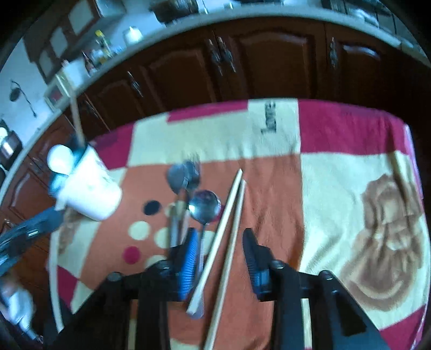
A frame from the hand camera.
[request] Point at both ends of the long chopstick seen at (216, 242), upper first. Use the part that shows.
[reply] (240, 168) and (189, 314)
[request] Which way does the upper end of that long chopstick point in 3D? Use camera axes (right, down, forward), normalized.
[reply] (0.32, -0.76, 0.57)
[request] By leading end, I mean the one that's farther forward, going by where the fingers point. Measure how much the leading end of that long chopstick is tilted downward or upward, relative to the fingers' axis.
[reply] up by 44 degrees
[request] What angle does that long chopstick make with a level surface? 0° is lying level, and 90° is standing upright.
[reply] 2 degrees
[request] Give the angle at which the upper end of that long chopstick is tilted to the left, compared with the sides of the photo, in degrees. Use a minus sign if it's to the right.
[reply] -19
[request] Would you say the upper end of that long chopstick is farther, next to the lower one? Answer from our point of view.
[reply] yes
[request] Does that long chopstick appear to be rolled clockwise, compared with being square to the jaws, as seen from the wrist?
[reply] yes
